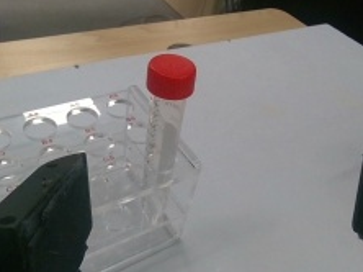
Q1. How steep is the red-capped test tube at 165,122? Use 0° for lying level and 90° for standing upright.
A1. 87 degrees.

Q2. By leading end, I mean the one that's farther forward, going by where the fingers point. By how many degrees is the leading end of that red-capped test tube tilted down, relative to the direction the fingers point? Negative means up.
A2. 59

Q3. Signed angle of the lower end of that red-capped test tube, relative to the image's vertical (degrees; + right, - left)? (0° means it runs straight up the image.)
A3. -6

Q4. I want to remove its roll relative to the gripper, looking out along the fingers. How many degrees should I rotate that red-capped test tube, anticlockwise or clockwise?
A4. Turn it anticlockwise by 8 degrees.

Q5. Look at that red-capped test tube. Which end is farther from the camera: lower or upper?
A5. Lower.

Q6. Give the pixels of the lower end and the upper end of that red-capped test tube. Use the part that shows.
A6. 157,187 and 172,55

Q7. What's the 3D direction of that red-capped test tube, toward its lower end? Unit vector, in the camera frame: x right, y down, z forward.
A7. [-0.12, 0.72, 0.68]

